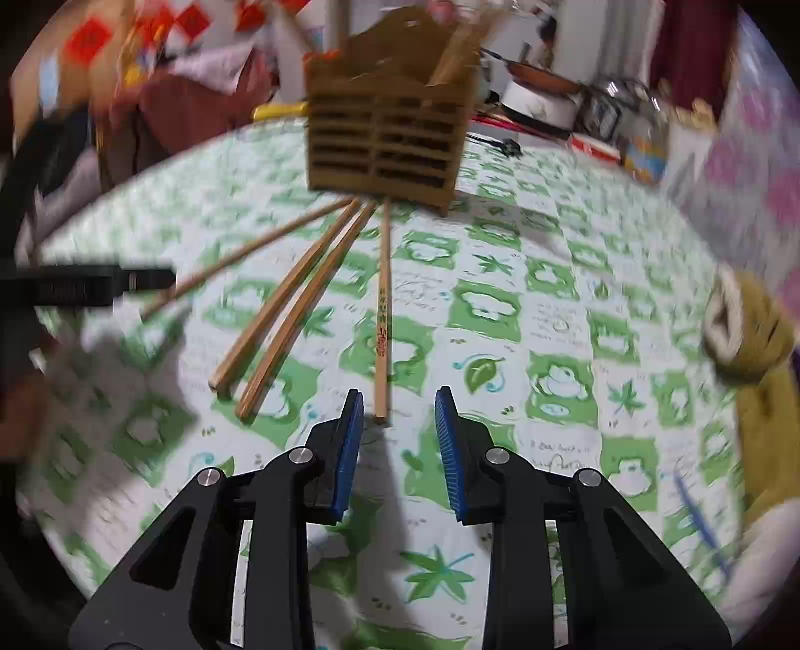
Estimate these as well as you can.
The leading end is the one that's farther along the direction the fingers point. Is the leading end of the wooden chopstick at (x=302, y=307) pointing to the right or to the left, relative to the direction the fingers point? Right
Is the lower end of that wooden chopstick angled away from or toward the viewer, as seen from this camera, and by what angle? 44 deg toward
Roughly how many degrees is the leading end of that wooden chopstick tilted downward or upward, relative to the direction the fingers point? 32 deg up
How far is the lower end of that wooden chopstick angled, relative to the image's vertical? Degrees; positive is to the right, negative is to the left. -32
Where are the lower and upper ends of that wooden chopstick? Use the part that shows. (x=239, y=419) and (x=375, y=201)
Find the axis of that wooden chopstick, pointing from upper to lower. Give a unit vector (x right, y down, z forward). (-0.23, 0.72, -0.66)
